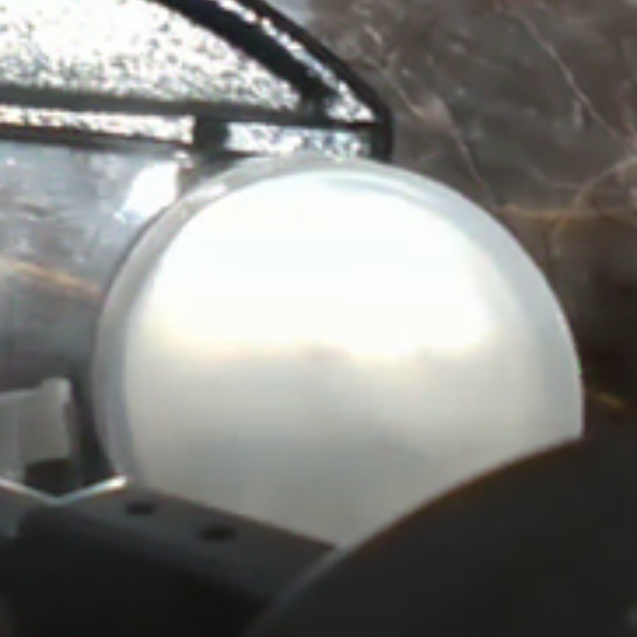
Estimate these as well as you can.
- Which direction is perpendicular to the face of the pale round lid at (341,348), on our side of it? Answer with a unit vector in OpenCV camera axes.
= x=0.15, y=0.05, z=-0.99
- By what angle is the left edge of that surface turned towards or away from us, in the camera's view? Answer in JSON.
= {"direction": "towards", "degrees": 10}
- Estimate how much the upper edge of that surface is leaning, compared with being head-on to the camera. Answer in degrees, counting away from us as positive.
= -4
